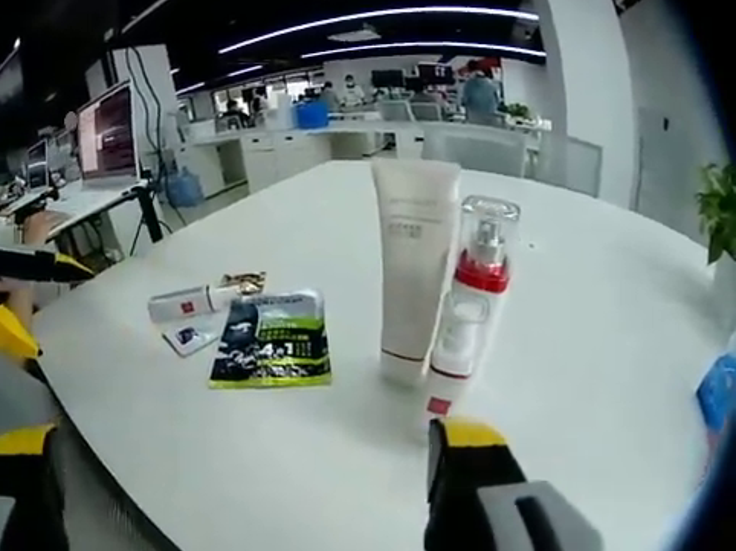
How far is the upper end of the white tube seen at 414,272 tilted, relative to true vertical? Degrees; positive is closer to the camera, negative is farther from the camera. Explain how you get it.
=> Ends: upper 417,160; lower 397,382
Axis, lower to upper (right, down, forward): x=0.02, y=-0.89, z=-0.46
Up: x=0.00, y=-0.86, z=-0.51
Result: -4
